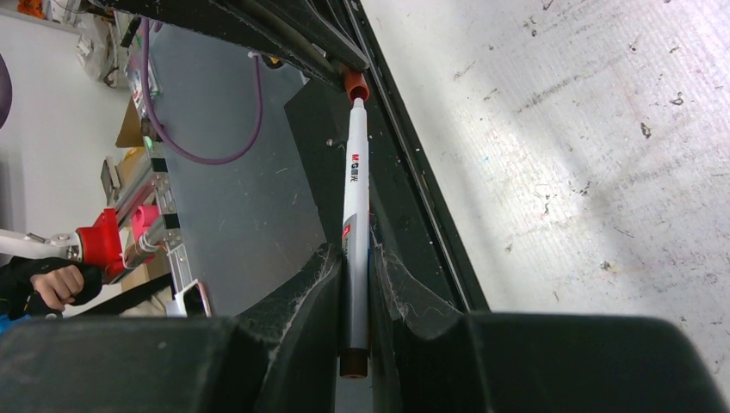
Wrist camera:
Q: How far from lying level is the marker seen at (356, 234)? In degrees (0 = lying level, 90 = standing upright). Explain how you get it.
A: Ends: upper (357, 97); lower (356, 378)
Axis, lower to upper (right, down, forward): (-0.01, -0.79, 0.62)
Up: (-0.65, 0.04, -0.76)
Result: 30 deg
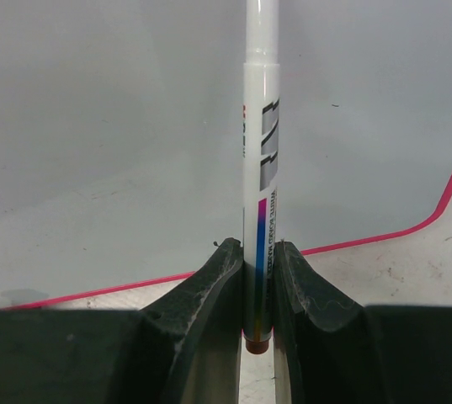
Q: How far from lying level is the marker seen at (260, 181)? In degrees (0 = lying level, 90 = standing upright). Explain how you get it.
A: Ends: lower (257, 353); upper (263, 0)
Axis, upper to lower (right, down, forward): (0.01, 0.96, 0.26)
Up: (-0.15, -0.06, -0.99)
Result: 19 deg
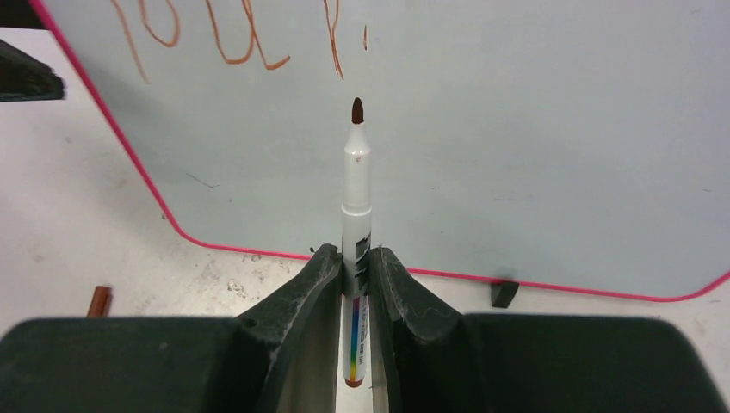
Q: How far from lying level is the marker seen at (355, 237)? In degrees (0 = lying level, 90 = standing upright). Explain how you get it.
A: Ends: lower (353, 386); upper (357, 97)
Axis, upper to lower (right, down, forward): (-0.02, 0.90, 0.42)
Up: (-0.05, -0.20, -0.98)
Result: 36 deg
